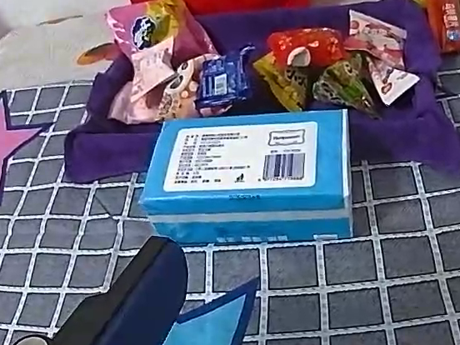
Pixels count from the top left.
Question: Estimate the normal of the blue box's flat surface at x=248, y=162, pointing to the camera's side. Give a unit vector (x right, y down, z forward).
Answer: (-0.24, -0.63, -0.74)

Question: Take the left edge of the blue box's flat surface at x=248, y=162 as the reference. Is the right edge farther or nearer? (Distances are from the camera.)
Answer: Nearer

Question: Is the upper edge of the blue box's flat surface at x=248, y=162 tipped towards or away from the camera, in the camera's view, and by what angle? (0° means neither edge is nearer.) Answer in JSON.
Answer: {"direction": "away", "degrees": 41}

